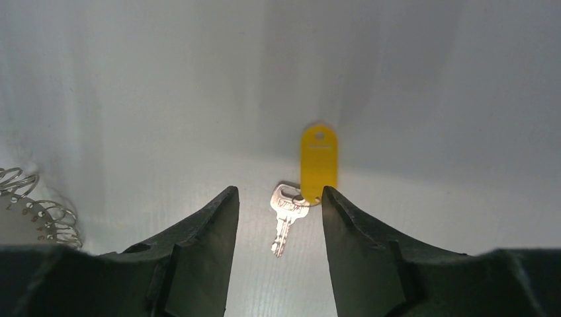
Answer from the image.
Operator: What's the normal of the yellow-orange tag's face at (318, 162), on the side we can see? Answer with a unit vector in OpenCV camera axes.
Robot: (-0.15, 0.23, -0.96)
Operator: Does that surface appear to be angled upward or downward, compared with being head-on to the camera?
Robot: downward
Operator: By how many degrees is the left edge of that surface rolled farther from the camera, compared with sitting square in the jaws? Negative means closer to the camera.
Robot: 9
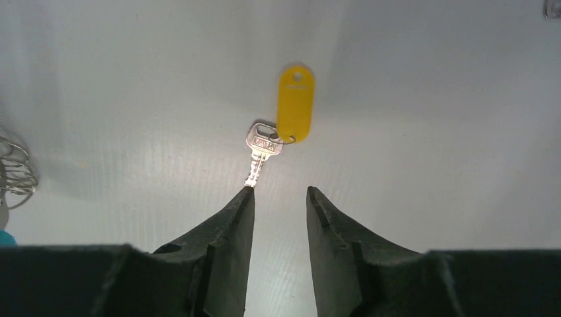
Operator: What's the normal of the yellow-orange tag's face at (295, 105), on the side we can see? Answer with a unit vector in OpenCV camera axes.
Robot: (0.02, 0.40, -0.92)
